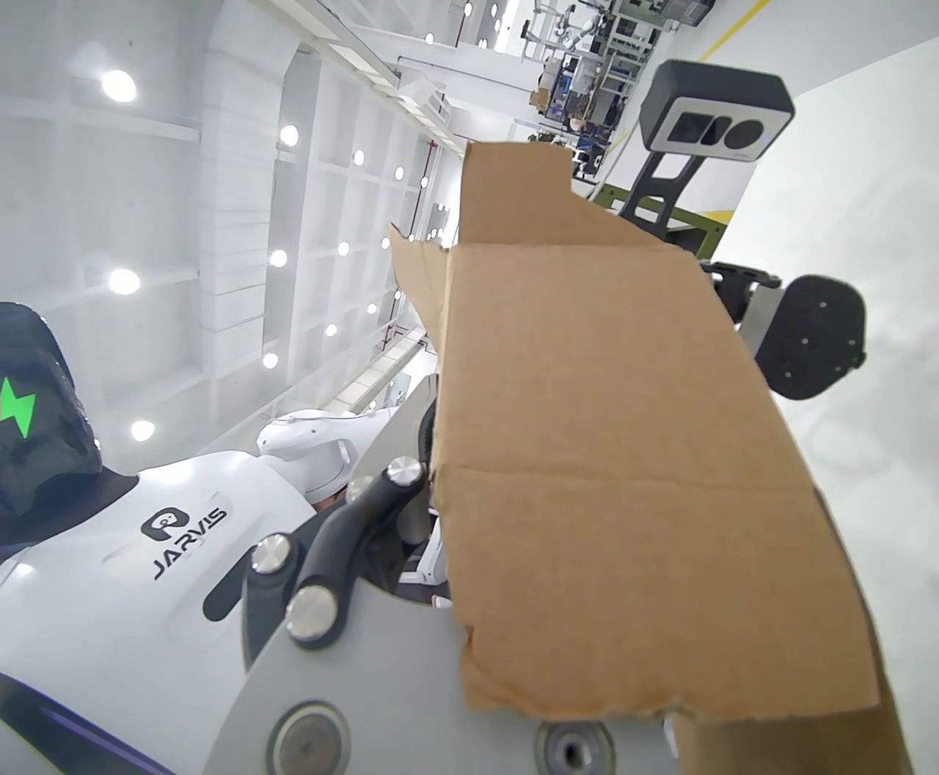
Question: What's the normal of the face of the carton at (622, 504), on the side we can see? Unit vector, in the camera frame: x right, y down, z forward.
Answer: [0.05, -0.58, -0.81]

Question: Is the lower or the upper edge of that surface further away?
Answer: the upper edge

